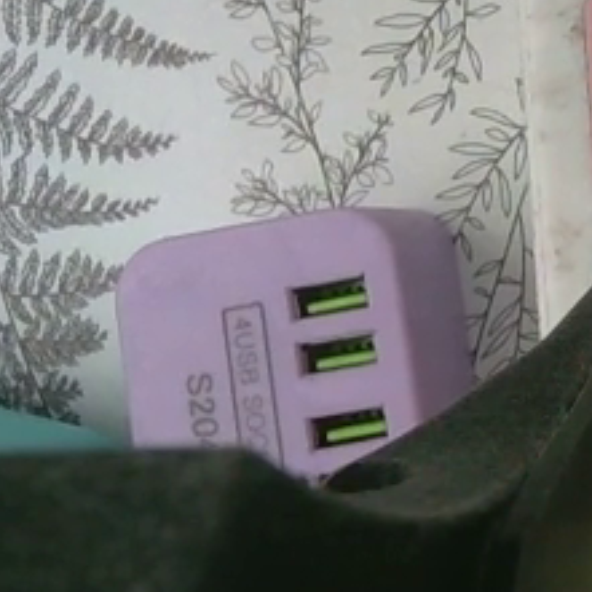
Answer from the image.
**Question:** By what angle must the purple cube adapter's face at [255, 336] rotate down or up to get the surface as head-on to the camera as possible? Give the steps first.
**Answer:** Normal (right, down, forward): x=-0.42, y=0.04, z=-0.91
Result: Turn it 4° up

